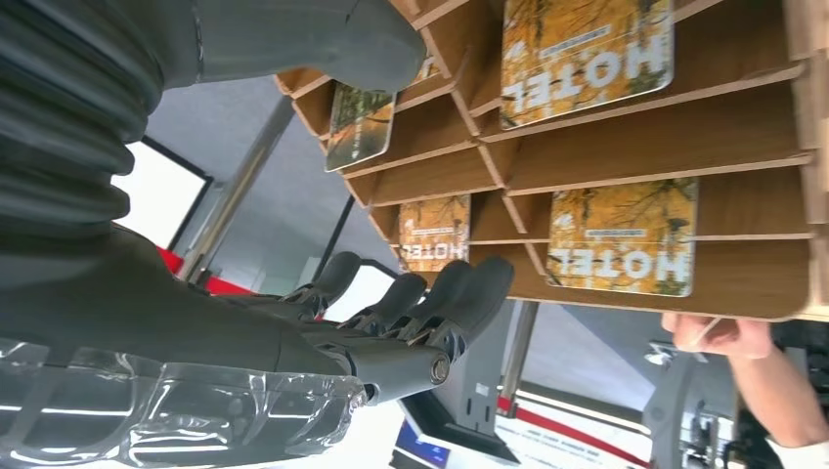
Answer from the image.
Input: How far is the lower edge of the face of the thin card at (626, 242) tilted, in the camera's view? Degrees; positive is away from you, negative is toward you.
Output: -11
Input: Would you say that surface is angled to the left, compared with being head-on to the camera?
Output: yes
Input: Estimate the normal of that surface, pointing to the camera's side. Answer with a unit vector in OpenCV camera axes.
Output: x=-0.71, y=-0.20, z=-0.67
